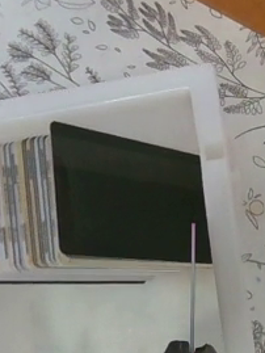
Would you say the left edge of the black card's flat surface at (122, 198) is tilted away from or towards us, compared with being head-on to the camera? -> towards
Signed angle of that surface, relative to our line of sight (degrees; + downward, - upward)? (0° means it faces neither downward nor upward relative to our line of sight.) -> -19
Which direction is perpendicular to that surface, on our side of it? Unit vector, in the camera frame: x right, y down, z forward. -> x=0.50, y=-0.31, z=-0.81
